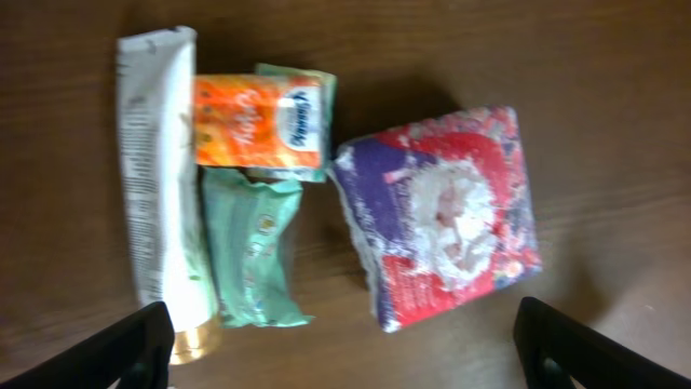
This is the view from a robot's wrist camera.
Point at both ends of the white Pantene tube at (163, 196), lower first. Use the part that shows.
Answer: (188, 361) and (140, 22)
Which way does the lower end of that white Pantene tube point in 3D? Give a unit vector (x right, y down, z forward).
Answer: (0.06, 0.99, 0.15)
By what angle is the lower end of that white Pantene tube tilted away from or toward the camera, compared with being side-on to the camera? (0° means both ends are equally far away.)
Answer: Away by 7°.
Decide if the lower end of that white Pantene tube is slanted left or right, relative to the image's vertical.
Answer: Right.
